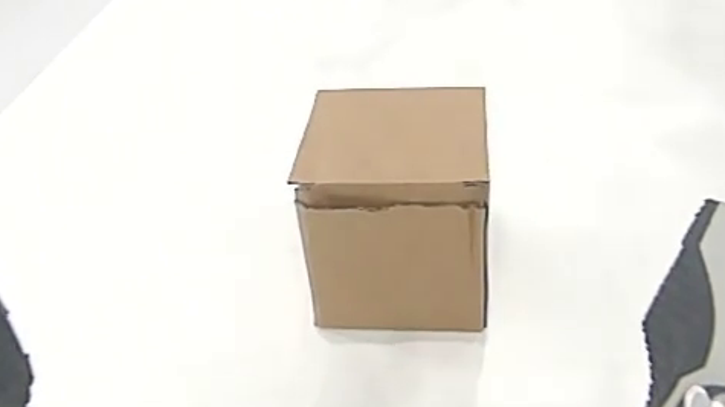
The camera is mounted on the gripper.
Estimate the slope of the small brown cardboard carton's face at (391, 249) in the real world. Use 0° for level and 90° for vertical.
85°.
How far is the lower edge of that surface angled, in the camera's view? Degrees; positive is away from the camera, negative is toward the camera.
43
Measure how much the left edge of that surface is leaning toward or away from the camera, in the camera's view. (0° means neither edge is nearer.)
8° away.
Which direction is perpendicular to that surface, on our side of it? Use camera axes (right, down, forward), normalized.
x=-0.13, y=0.63, z=-0.77
